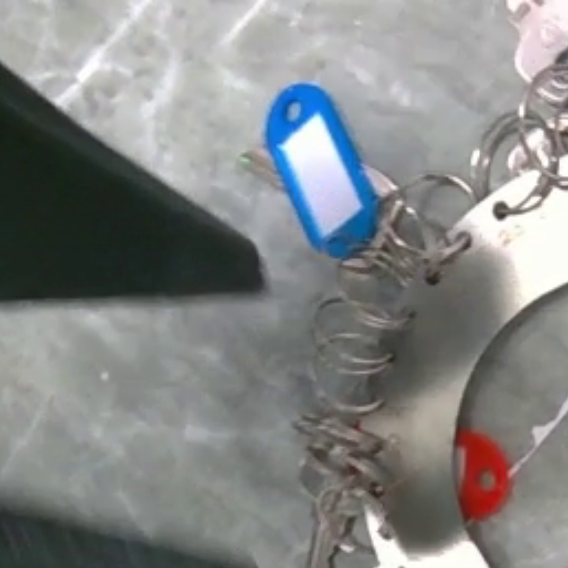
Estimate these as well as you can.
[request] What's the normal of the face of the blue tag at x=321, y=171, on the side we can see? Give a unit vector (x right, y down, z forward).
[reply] (-0.60, -0.15, -0.79)
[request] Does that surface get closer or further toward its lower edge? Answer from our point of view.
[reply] Closer.
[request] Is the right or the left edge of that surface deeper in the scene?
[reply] Left.
